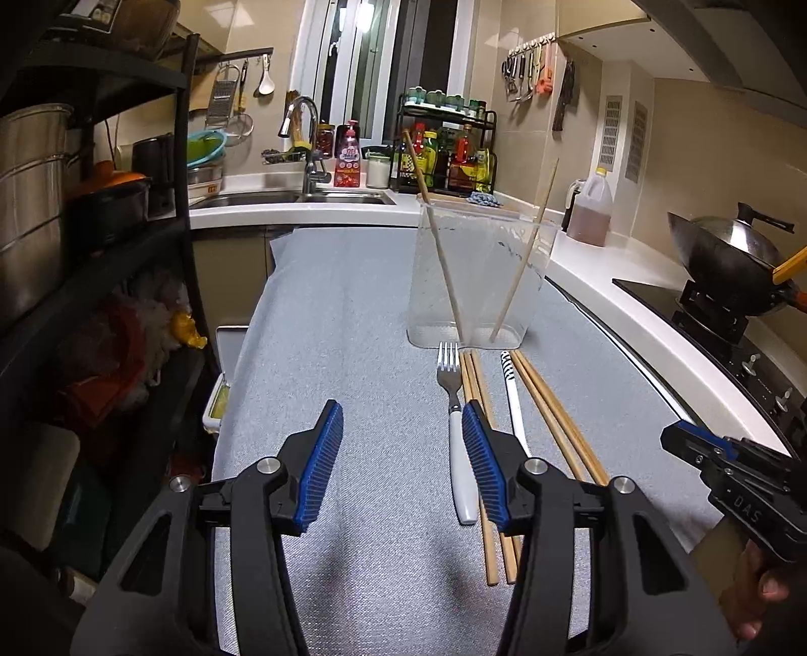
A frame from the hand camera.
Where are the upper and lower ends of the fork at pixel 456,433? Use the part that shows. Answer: 443,342 and 467,525
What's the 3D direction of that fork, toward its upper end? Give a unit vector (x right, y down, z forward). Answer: x=0.02, y=-0.51, z=0.86
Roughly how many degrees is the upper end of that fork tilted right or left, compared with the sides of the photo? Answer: Left by 7 deg.
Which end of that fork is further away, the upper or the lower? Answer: The upper end.
